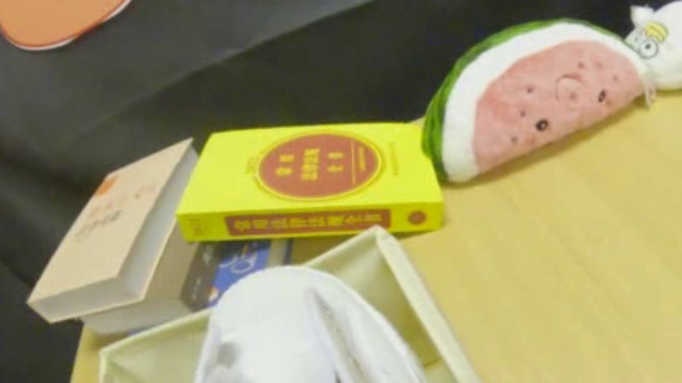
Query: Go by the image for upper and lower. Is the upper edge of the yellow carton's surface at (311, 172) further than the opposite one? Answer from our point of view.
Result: Yes.
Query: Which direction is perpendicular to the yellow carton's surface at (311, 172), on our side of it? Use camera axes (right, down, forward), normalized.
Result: (-0.05, -0.75, -0.66)
